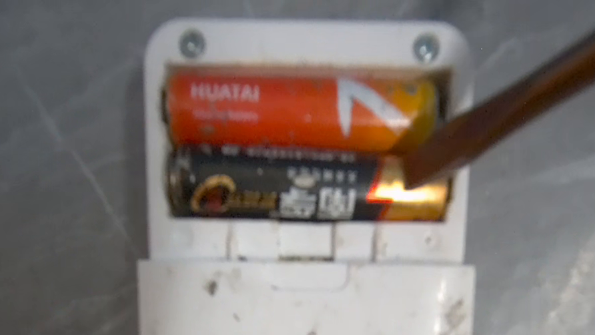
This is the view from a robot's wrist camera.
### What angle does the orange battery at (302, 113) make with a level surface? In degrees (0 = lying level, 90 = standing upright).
2°

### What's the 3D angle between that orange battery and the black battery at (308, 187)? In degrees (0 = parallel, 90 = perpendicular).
2°

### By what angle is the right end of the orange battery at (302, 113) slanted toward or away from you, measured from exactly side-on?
0°

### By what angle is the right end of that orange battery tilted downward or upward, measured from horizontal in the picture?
down by 3°

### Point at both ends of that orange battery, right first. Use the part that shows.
(438, 121) and (165, 104)

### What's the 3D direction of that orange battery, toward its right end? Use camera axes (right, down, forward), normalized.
x=1.00, y=0.05, z=-0.01

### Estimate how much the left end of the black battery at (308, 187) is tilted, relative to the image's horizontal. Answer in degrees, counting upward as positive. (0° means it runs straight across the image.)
5

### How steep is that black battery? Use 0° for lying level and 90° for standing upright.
2°

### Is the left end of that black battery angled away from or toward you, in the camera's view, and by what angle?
0°

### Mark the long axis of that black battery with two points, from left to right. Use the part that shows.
(166, 174) and (447, 200)

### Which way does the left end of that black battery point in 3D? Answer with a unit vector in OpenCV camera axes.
x=-1.00, y=-0.08, z=0.02

